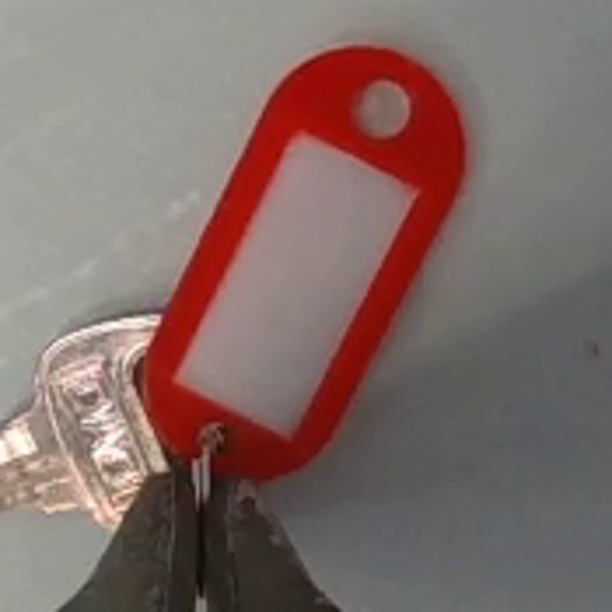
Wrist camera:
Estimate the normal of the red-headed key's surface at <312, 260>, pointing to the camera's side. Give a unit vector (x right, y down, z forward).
x=-0.12, y=0.08, z=-0.99

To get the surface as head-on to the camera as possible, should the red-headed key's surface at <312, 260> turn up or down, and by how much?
Turn it up by 3 degrees

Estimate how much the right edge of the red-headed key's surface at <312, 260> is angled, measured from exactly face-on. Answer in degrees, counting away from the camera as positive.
-7

